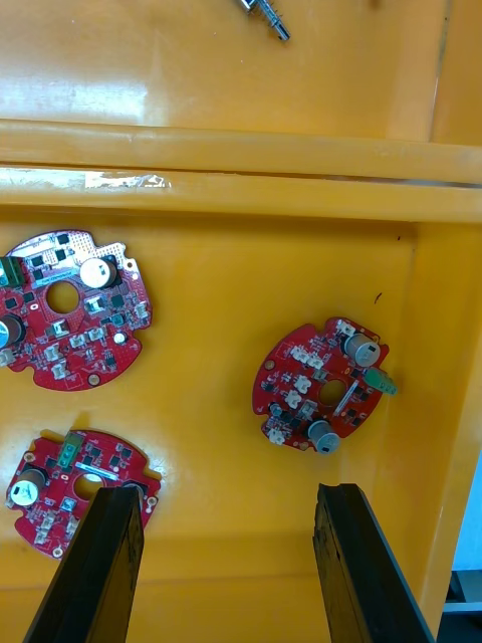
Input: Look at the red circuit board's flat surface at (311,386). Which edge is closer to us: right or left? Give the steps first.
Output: Normal (right, down, forward): x=0.26, y=0.34, z=-0.90
Result: Left.
